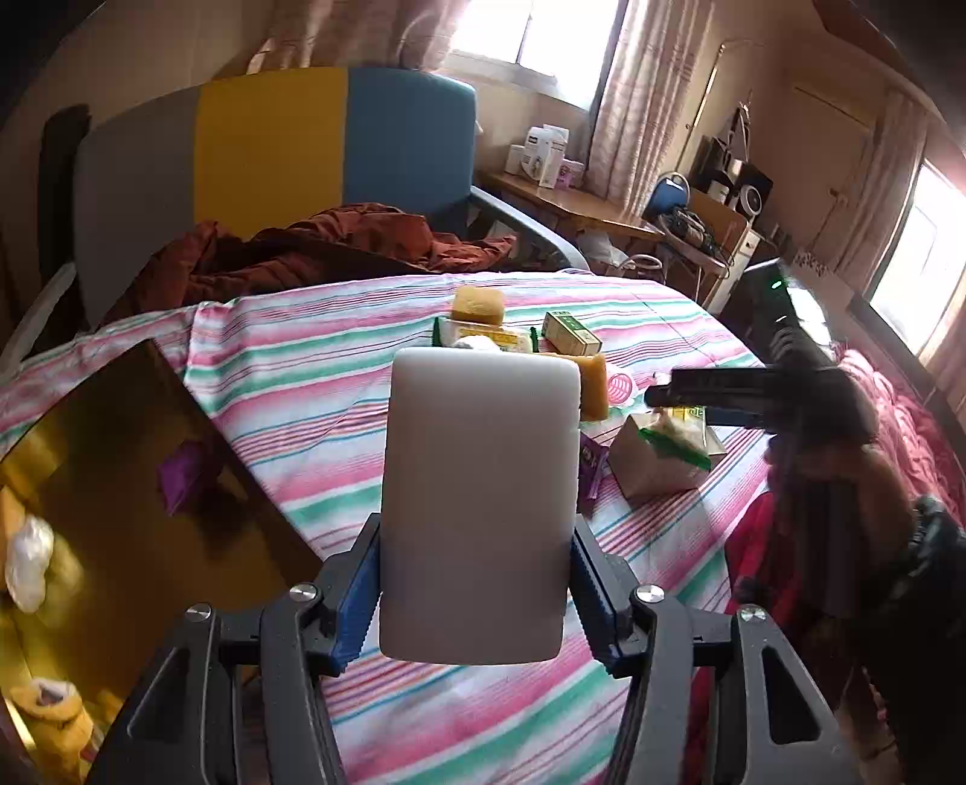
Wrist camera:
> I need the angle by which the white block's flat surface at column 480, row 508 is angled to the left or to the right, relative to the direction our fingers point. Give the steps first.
Normal (right, down, forward): [0.06, -0.25, -0.97]
Fingers: [-0.03, -0.19, 0.98]
Result: 2 deg to the right.
